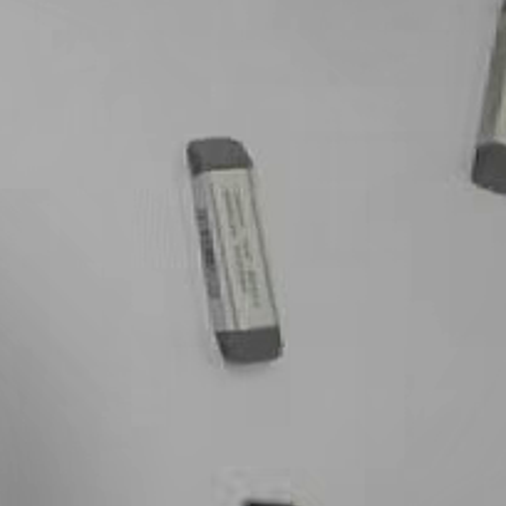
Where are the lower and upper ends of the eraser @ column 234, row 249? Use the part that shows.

column 252, row 363 and column 217, row 137

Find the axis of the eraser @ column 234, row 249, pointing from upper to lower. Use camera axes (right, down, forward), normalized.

x=0.15, y=0.98, z=-0.13

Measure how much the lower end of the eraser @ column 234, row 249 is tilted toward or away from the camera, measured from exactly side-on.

8° toward.

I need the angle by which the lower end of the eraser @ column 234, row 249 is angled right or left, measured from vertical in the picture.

9° right.

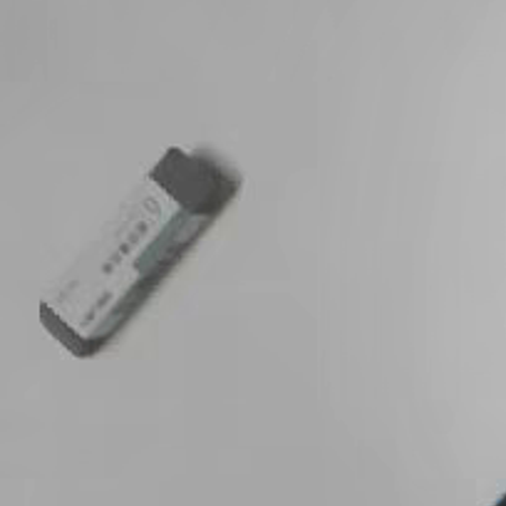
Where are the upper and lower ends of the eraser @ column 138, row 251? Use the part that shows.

column 213, row 161 and column 59, row 345

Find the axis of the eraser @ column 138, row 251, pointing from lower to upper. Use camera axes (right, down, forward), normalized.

x=0.57, y=-0.74, z=-0.36

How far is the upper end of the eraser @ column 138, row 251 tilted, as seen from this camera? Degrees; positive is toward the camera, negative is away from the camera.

24

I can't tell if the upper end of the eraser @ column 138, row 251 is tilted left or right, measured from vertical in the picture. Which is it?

Right.

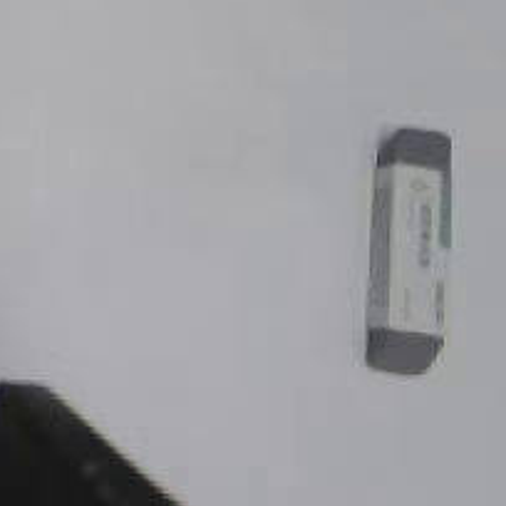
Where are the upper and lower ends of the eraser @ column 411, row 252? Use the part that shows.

column 419, row 131 and column 402, row 374

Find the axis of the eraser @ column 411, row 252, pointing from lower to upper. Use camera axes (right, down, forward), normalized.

x=0.10, y=-0.98, z=0.14

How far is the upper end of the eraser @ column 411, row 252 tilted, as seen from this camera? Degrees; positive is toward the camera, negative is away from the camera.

-9

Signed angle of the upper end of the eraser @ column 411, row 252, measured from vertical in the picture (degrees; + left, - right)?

-4

